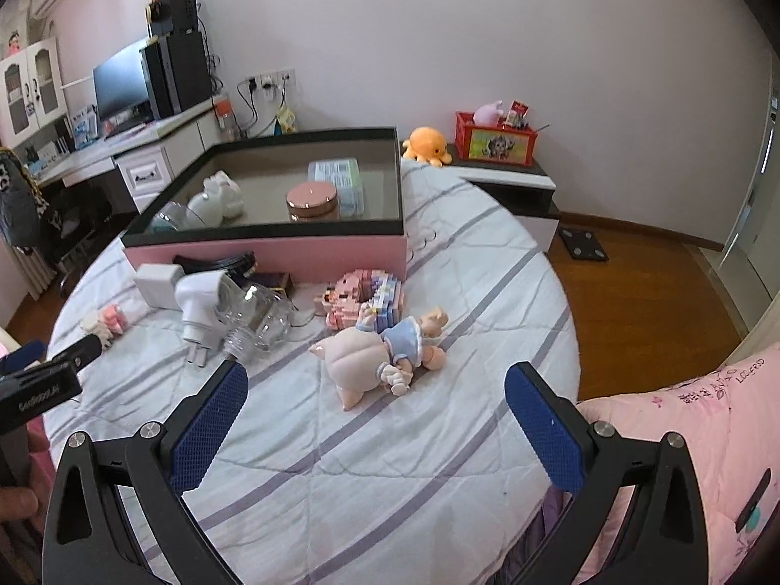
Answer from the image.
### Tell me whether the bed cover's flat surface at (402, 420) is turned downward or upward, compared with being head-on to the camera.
Up.

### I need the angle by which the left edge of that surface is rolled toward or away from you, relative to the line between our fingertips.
Away by 3 degrees.

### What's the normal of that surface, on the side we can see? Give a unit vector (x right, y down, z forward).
[-0.01, -0.68, -0.73]

